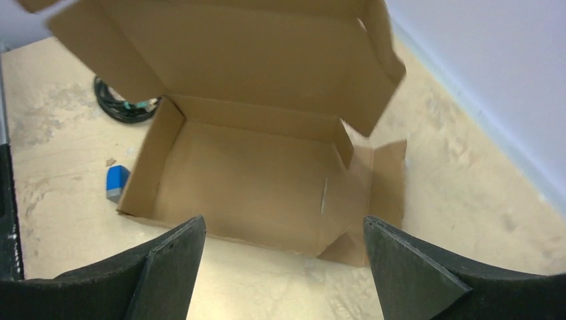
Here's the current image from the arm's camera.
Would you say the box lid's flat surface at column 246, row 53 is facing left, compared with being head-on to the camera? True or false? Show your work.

Normal (right, down, forward): [-0.20, 0.92, -0.34]
Result: true

